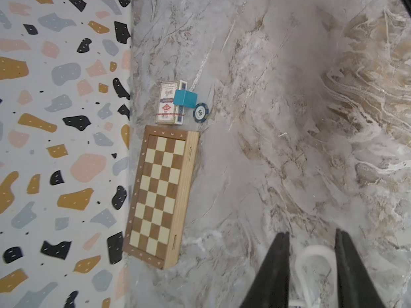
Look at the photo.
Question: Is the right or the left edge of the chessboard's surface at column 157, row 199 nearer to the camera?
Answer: the right edge

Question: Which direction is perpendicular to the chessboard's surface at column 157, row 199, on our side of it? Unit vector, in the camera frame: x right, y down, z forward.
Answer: x=-0.70, y=-0.04, z=-0.72

